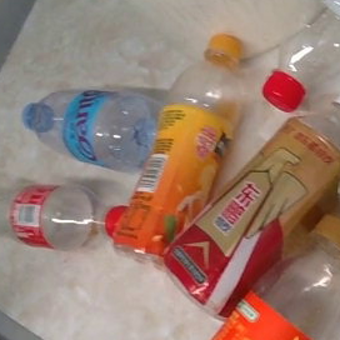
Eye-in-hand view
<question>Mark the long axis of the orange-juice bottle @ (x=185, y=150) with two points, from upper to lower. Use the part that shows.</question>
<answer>(x=230, y=35) and (x=142, y=258)</answer>
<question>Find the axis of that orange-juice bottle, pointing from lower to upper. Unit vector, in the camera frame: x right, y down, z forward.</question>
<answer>x=0.34, y=-0.85, z=0.40</answer>
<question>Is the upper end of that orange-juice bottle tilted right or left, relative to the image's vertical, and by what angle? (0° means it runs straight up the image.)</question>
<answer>22 deg right</answer>
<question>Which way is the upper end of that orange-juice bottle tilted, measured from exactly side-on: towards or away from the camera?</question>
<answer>away from the camera</answer>
